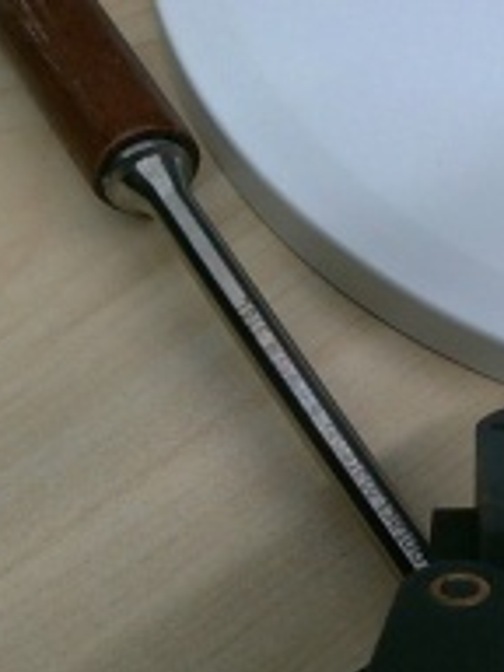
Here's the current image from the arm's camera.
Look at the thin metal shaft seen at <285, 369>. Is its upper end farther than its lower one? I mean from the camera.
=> yes
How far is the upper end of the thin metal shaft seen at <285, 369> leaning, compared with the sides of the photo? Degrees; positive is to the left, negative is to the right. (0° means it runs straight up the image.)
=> 34
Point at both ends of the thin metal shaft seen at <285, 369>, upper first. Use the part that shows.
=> <135, 146> and <420, 568>
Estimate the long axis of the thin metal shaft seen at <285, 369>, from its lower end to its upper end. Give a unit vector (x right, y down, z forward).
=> [-0.50, -0.78, 0.39]
